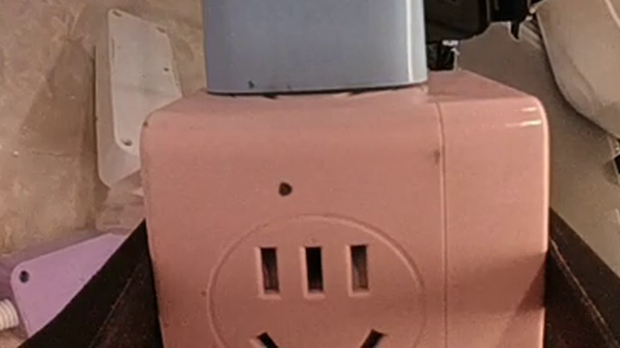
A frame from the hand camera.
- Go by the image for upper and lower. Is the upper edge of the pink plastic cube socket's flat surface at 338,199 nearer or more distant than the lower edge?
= nearer
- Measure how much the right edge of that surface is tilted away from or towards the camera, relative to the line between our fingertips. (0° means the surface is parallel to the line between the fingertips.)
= 2 degrees away from the camera
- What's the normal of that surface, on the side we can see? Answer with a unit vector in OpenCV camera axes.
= [-0.03, 0.22, -0.98]
